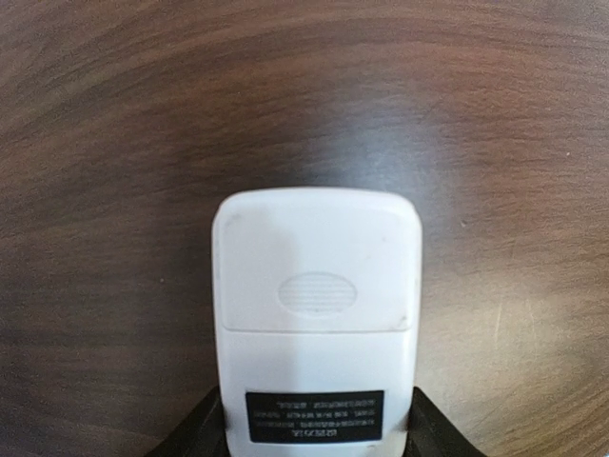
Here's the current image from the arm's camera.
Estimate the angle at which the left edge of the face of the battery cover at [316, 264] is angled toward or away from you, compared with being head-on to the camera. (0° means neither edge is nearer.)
0°
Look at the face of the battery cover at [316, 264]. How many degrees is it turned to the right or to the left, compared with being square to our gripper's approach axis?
0°
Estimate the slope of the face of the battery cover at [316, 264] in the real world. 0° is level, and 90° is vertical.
1°
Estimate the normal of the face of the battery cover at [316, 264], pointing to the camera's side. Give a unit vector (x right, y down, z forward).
[-0.03, -0.02, -1.00]
